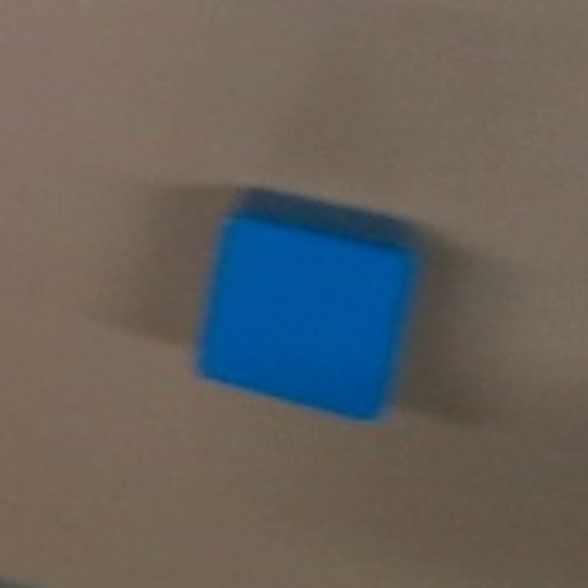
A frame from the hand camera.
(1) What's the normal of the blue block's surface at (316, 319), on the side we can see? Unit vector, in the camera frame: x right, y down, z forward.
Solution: x=-0.08, y=0.24, z=-0.97
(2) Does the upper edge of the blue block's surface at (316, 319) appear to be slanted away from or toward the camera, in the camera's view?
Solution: Toward the camera.
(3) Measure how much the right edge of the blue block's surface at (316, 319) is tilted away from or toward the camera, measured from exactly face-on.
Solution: Toward the camera by 4°.
